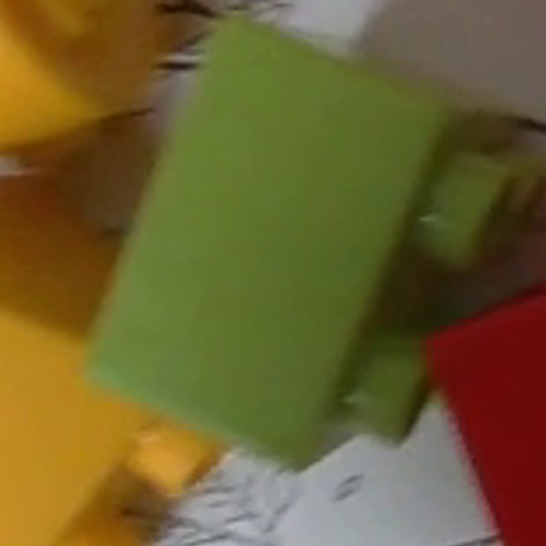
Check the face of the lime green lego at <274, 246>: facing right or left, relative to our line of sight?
left

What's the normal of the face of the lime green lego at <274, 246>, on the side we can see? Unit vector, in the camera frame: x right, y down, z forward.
[-0.35, 0.09, -0.93]

